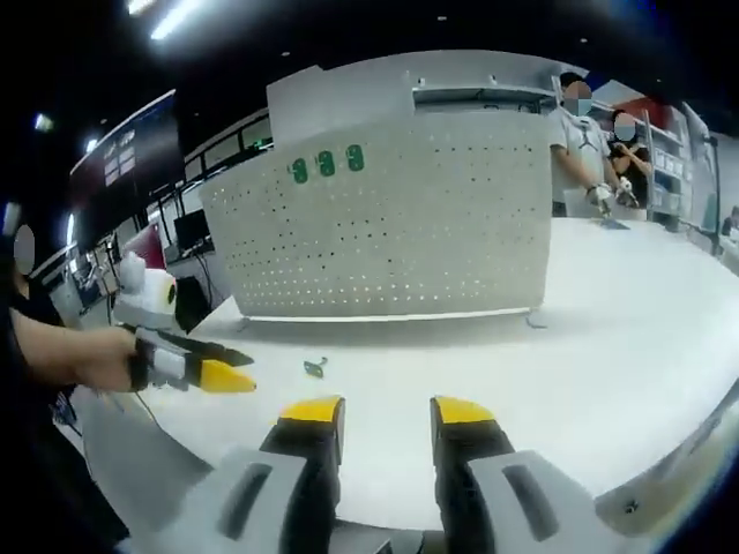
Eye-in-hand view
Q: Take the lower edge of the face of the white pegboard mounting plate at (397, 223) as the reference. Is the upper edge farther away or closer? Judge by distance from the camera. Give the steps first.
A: Normal (right, down, forward): [-0.22, 0.44, -0.87]
Result: Closer.
